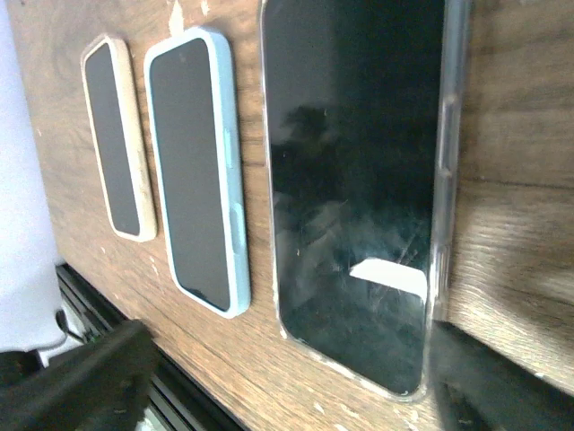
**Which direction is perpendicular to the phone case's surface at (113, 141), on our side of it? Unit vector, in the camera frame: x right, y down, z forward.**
x=-0.70, y=0.20, z=-0.68

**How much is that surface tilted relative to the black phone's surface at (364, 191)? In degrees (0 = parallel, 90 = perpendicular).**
1°.

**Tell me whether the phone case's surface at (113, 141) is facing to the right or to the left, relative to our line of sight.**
To the left.

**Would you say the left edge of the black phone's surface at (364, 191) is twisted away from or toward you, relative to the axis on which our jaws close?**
Away from me.

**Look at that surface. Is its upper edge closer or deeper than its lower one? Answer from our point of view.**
Closer.

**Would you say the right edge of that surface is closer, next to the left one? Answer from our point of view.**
Yep.

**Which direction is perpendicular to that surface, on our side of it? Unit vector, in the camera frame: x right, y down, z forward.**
x=-0.70, y=0.19, z=-0.68

